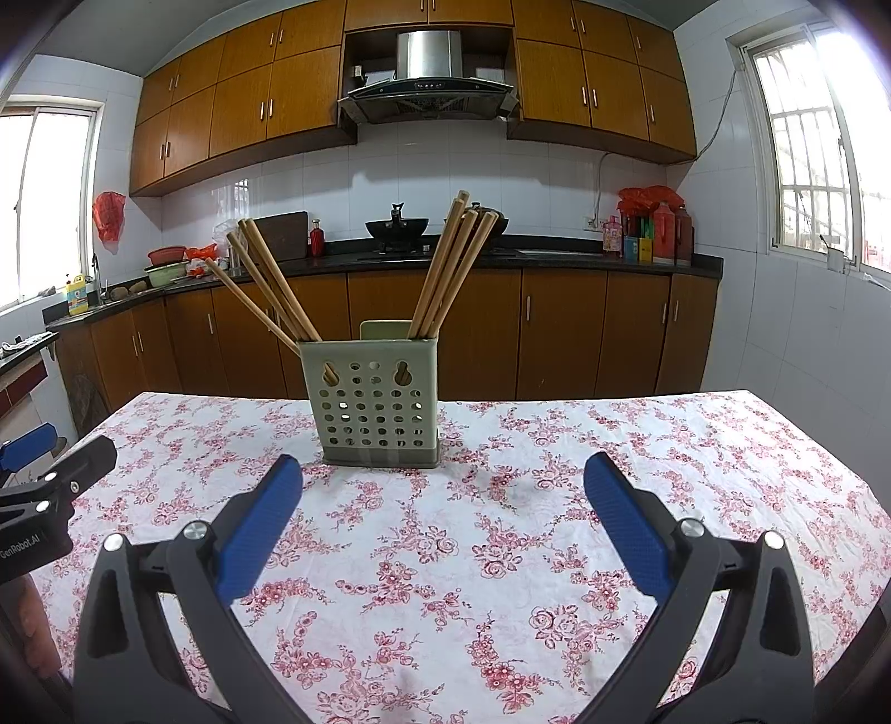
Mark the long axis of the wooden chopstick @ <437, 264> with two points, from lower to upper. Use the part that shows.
<411, 339> and <464, 190>
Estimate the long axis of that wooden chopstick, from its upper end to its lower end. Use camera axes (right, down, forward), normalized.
[-0.31, 0.70, 0.65]
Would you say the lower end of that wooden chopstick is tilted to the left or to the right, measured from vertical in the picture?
to the left
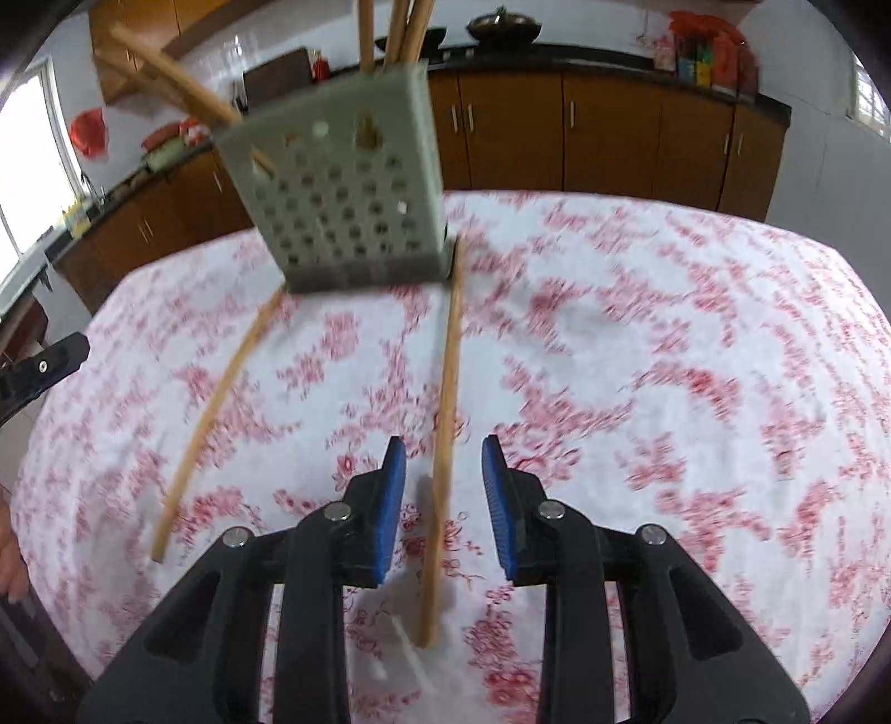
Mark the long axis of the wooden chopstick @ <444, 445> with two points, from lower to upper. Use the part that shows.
<425, 647> and <460, 239>
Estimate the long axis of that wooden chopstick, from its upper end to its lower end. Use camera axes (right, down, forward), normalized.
[-0.07, 0.78, -0.62]
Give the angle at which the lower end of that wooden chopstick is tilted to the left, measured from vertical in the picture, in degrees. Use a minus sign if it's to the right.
5
